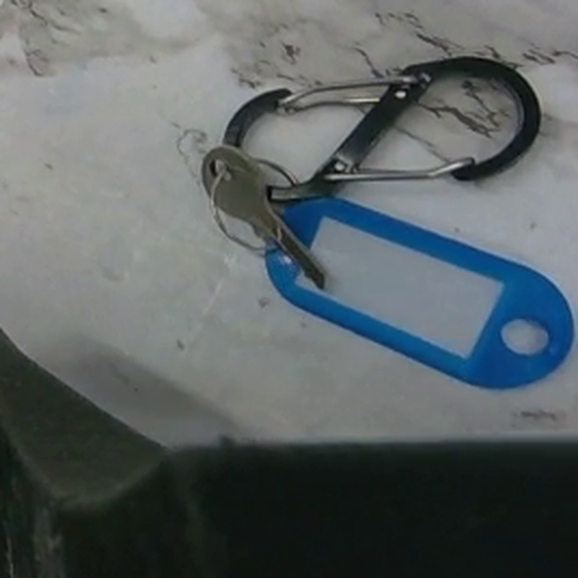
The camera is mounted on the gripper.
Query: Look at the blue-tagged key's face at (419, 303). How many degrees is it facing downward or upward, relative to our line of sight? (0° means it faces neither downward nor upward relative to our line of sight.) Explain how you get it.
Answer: Normal (right, down, forward): (-0.13, -0.02, -0.99)
Result: 0 degrees
